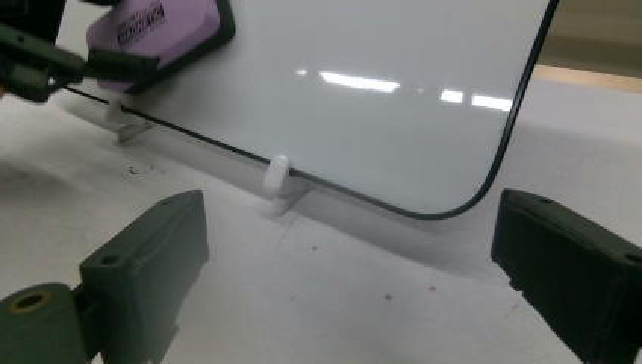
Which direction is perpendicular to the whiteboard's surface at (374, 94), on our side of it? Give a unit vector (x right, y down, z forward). x=-0.42, y=-0.07, z=-0.90
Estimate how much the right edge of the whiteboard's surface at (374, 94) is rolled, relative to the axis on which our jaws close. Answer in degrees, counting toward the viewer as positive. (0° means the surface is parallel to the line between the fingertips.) 26
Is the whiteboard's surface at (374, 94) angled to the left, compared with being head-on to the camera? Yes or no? yes
